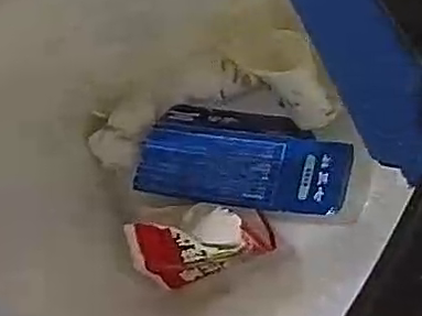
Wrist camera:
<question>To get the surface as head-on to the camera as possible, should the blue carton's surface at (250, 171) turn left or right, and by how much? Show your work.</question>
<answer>Normal (right, down, forward): x=-0.16, y=0.14, z=-0.98
Result: Turn it right by 6 degrees</answer>
